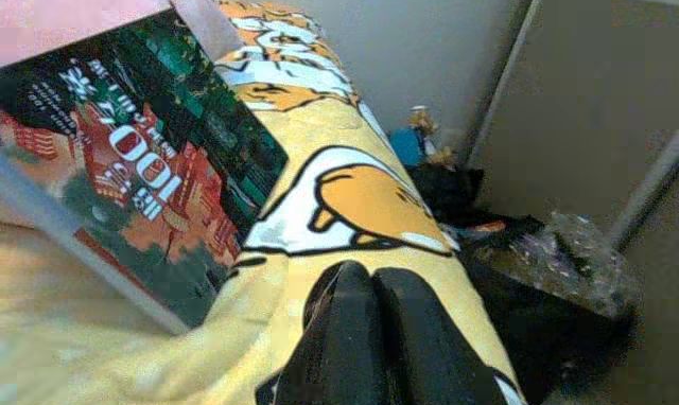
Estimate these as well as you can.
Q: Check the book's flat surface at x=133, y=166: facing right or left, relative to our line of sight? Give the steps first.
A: Normal (right, down, forward): [0.83, -0.42, -0.36]
Result: Right
